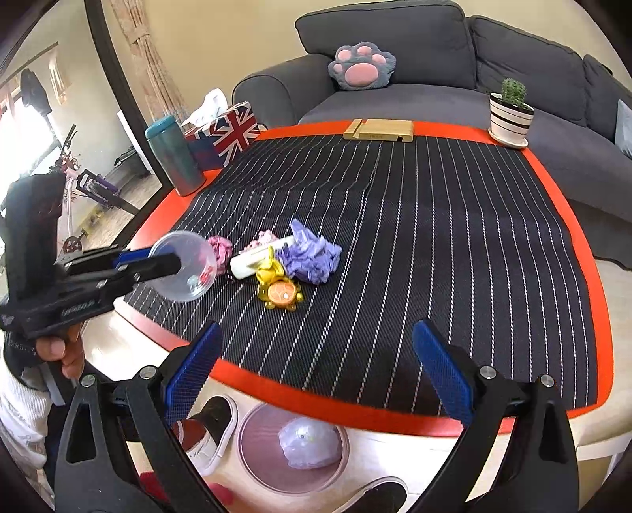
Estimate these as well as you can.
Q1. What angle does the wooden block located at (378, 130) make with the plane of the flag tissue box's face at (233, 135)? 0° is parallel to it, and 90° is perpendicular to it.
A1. 88°

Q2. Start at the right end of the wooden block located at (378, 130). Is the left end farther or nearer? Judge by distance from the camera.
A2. farther

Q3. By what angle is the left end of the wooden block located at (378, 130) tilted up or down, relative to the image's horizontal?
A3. up by 1°

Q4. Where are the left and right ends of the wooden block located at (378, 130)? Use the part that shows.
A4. (342, 130) and (413, 131)

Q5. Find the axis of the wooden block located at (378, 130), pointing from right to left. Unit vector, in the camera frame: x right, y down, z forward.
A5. (-0.91, -0.14, 0.39)

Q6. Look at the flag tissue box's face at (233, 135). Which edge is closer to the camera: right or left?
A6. left

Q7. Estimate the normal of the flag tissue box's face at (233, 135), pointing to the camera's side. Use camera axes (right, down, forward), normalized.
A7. (0.93, 0.12, -0.36)

